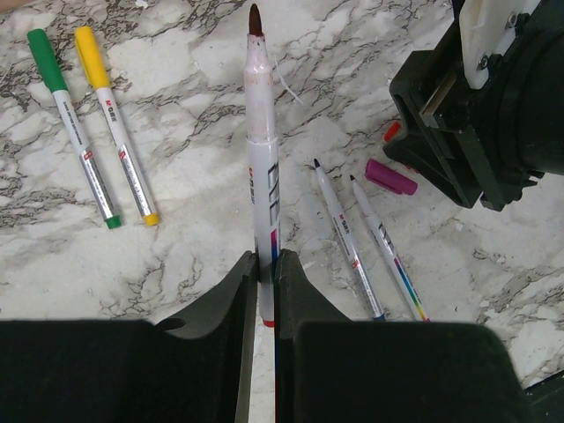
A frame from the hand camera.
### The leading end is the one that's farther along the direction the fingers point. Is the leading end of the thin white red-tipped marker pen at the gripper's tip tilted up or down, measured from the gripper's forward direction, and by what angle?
up by 75°

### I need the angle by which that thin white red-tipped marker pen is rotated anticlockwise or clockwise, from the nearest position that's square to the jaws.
0°

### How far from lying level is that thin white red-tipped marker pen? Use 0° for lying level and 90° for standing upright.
32°

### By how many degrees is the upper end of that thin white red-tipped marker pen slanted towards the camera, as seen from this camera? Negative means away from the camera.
35

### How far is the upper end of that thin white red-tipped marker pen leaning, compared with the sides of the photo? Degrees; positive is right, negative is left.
-2

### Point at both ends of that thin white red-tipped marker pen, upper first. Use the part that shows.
(257, 4) and (270, 326)

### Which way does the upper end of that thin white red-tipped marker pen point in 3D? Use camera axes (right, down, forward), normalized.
x=-0.01, y=-0.82, z=-0.57

